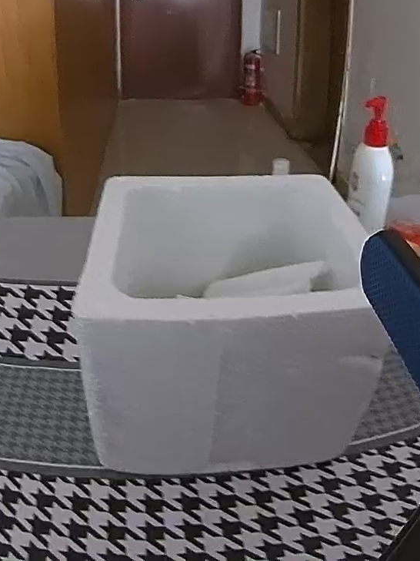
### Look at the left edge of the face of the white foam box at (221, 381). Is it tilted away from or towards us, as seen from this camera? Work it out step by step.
Normal (right, down, forward): [0.09, 0.60, -0.80]
Result: towards

